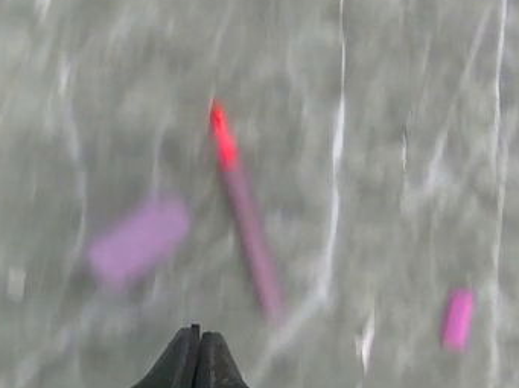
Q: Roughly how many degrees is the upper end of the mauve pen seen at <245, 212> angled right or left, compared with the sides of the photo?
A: 16° left
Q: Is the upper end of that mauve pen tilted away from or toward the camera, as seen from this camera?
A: toward
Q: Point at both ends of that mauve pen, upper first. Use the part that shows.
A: <213, 102> and <276, 319>
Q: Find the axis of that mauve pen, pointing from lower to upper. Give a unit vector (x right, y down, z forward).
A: (-0.27, -0.94, -0.20)
